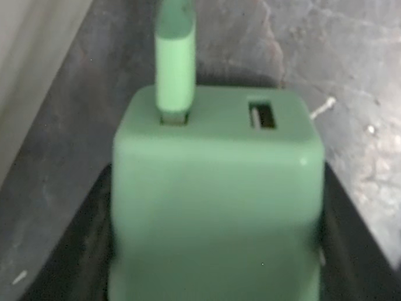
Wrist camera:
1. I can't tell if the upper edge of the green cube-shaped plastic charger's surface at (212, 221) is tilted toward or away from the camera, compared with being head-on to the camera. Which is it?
Toward.
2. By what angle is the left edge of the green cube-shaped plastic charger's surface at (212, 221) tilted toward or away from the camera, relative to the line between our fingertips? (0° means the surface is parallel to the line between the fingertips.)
Away by 1 degree.
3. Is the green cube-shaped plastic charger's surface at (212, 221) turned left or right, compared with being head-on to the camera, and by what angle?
Left by 1 degree.
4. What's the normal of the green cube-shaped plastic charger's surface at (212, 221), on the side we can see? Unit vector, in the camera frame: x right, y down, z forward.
[-0.04, 0.47, -0.88]
